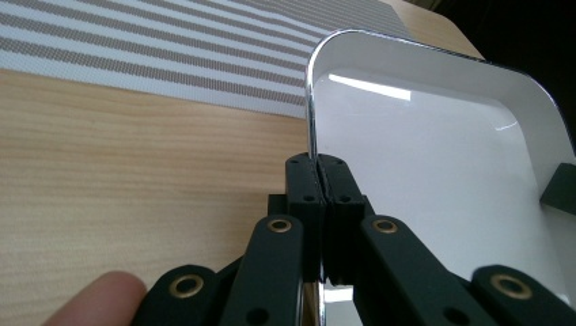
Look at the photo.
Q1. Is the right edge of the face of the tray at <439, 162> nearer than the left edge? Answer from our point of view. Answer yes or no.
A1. no

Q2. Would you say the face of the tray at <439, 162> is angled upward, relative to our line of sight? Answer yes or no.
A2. yes

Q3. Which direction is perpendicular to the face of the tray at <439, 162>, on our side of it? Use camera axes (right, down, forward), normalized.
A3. x=0.21, y=-0.34, z=-0.92

